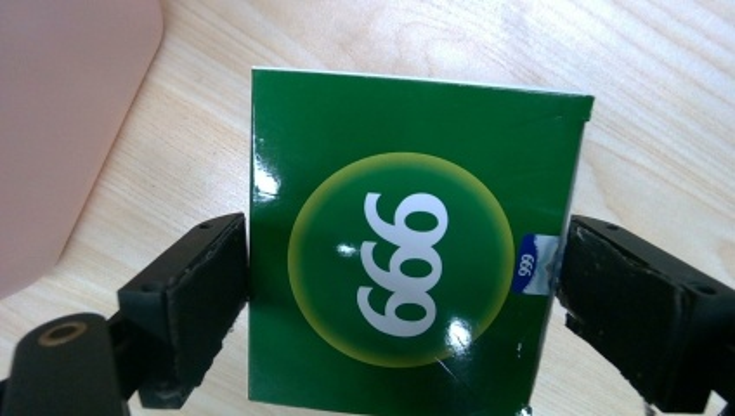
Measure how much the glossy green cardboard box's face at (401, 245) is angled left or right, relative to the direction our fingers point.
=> 5 degrees left
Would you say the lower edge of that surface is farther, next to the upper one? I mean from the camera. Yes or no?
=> Yes
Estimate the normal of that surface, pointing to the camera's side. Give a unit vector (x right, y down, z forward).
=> [-0.08, 0.20, -0.98]
